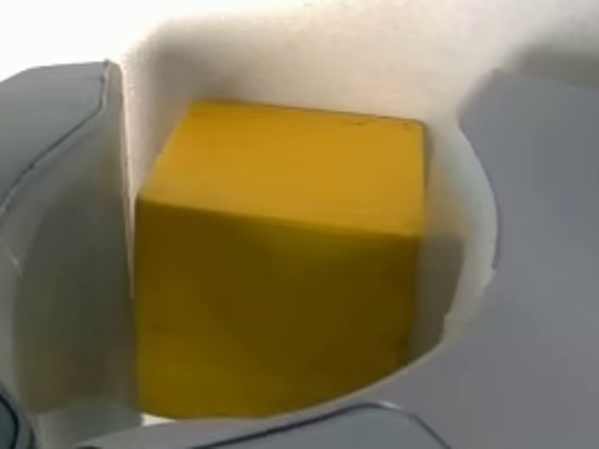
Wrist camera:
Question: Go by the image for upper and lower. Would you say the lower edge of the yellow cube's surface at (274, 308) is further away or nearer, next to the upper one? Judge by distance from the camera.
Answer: Further away

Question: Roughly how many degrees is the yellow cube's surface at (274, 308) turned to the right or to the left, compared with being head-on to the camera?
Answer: Left by 8 deg

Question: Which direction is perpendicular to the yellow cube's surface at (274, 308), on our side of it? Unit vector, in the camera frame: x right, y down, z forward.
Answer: x=-0.09, y=0.35, z=-0.93

